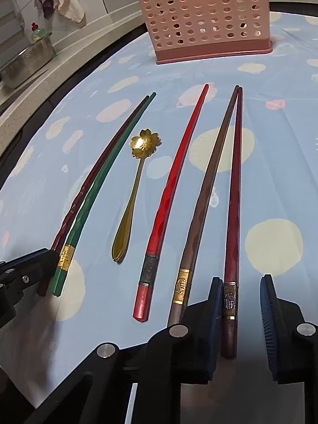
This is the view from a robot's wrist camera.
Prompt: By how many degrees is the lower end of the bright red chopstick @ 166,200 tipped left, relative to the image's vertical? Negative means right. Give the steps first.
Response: Ends: lower 139,321; upper 207,84
Result: 16

